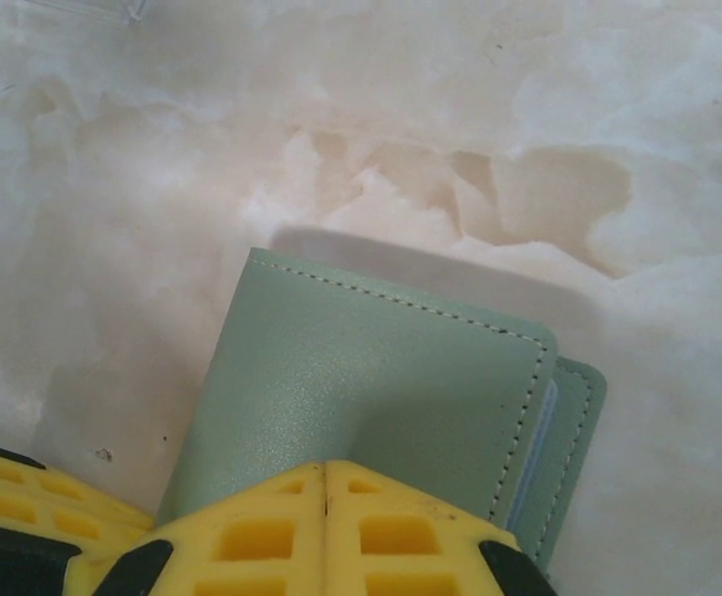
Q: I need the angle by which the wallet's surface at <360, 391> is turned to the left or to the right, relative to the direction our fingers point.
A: 27 degrees left
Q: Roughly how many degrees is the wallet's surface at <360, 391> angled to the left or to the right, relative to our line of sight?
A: 19 degrees left
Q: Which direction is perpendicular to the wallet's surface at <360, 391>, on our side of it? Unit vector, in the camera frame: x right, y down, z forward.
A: x=-0.33, y=-0.13, z=-0.94
